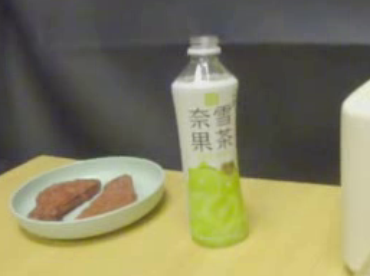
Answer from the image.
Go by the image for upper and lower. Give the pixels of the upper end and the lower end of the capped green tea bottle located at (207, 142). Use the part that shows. (201, 36) and (225, 247)
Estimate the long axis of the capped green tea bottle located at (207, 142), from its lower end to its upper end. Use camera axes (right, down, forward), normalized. [-0.12, -0.97, -0.20]
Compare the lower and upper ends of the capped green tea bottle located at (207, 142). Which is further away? Lower.
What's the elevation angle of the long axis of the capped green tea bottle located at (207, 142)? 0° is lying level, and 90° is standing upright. 85°.
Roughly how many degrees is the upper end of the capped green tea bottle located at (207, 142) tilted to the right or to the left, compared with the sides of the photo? 6° left.
